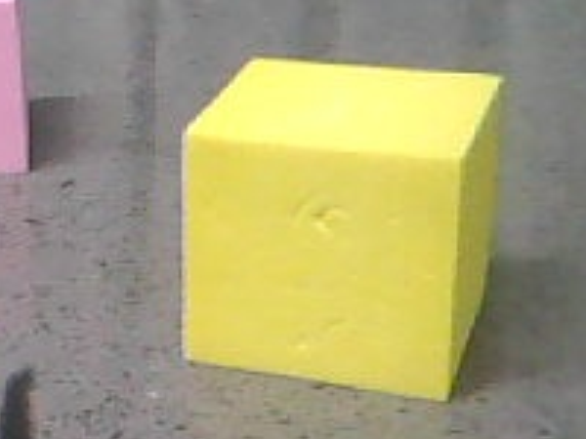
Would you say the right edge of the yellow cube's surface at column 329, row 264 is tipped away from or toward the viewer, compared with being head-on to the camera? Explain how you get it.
Normal (right, down, forward): x=-0.25, y=0.38, z=-0.89
Result: toward

